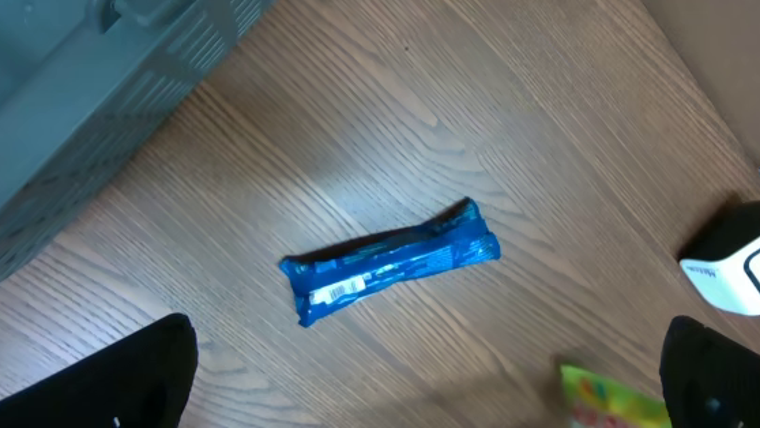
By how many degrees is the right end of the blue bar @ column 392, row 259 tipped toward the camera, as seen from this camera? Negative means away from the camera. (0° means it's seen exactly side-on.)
-10
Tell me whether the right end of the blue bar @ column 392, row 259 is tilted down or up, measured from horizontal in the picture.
Up
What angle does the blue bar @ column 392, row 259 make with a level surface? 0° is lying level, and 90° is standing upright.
2 degrees
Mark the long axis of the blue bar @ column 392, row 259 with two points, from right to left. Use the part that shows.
column 493, row 226 and column 286, row 293
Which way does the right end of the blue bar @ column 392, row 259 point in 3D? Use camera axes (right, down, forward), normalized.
(0.95, -0.27, 0.16)
